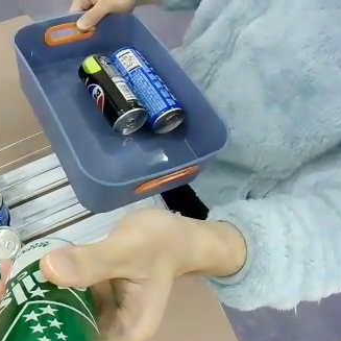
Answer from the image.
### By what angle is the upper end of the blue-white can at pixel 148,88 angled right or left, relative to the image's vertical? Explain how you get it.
Ends: upper 118,49; lower 176,127
Result: 36° left

